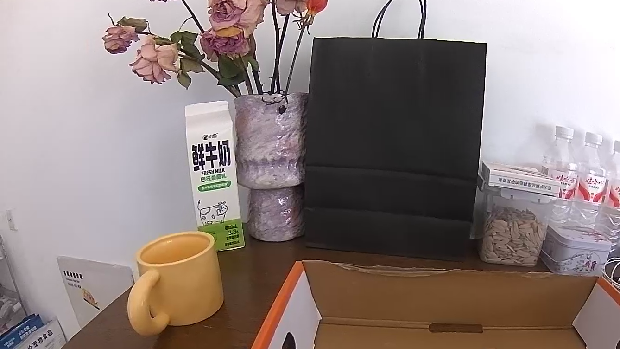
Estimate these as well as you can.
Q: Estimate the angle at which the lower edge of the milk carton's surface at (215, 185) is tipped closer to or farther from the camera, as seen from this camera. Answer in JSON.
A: {"direction": "farther", "degrees": 10}
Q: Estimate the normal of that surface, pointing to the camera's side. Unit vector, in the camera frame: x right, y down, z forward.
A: x=0.35, y=0.15, z=-0.93
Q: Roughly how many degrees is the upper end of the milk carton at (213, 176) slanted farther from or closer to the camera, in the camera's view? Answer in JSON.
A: {"direction": "closer", "degrees": 8}
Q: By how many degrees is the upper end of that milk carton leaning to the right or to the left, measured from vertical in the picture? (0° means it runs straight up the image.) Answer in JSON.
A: {"direction": "left", "degrees": 6}
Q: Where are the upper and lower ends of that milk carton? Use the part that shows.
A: (208, 101) and (223, 251)
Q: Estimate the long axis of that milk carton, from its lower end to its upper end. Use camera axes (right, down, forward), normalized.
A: x=-0.05, y=-0.99, z=-0.16
